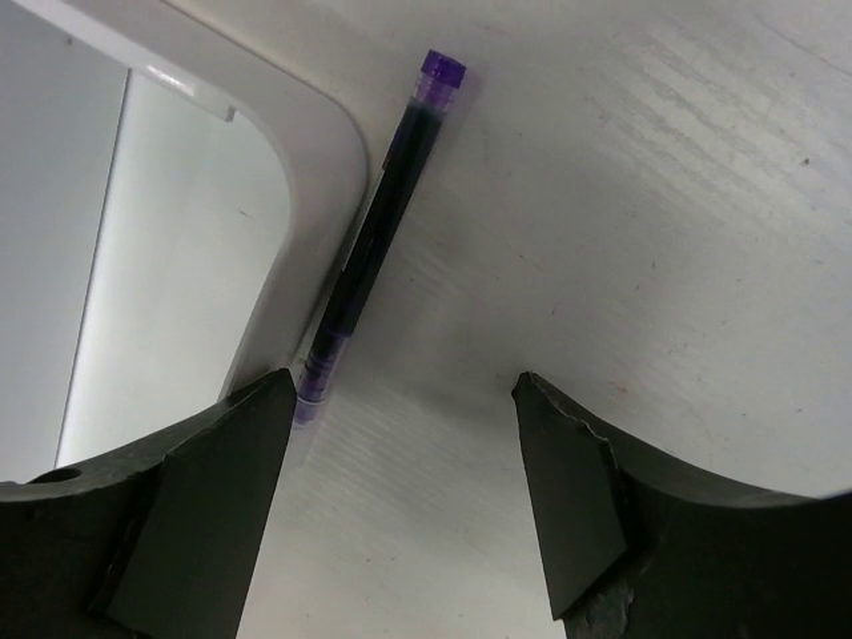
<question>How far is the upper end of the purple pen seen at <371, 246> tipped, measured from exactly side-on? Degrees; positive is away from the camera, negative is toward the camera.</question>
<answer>-25</answer>
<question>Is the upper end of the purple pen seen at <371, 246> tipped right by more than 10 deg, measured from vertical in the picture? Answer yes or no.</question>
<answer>Yes.</answer>
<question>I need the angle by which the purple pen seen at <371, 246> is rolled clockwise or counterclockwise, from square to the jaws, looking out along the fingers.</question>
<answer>Clockwise by 25 deg.</answer>
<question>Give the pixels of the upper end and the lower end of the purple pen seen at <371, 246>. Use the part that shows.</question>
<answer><449, 58> and <298, 422></answer>
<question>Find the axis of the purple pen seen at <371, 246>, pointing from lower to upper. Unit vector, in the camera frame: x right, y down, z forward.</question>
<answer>[0.40, -0.80, -0.45]</answer>
